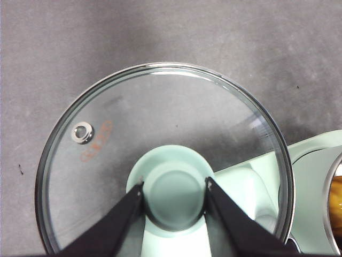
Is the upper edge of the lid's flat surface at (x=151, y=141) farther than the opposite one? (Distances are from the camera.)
Yes.
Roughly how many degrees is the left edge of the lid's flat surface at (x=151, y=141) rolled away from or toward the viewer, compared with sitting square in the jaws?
Toward the viewer by 9 degrees.
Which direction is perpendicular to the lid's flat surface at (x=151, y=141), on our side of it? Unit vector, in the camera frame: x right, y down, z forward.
(0.13, -0.21, -0.97)
